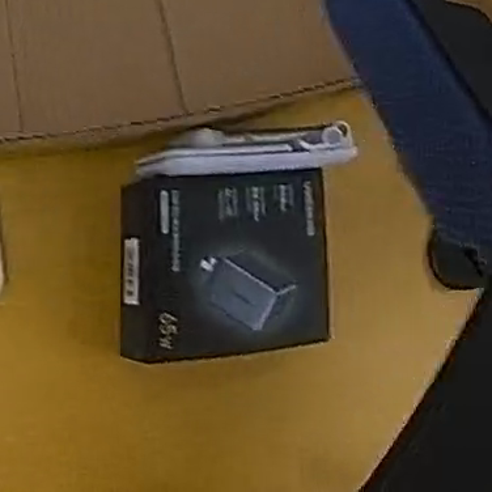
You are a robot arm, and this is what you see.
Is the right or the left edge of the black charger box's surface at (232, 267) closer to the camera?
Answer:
left
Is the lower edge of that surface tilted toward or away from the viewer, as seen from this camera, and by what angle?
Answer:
toward by 1°
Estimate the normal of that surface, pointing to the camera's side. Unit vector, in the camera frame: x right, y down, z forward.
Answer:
x=0.41, y=-0.05, z=-0.91
